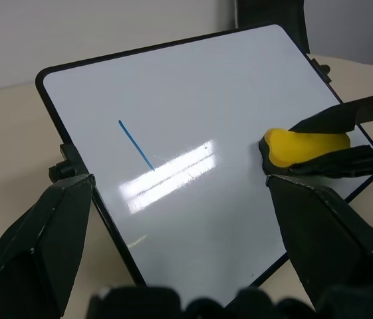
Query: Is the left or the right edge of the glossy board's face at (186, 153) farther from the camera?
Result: the right edge
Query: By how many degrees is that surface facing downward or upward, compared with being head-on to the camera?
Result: 26 deg upward
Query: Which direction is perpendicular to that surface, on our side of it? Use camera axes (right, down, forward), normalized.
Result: x=0.40, y=-0.39, z=-0.83
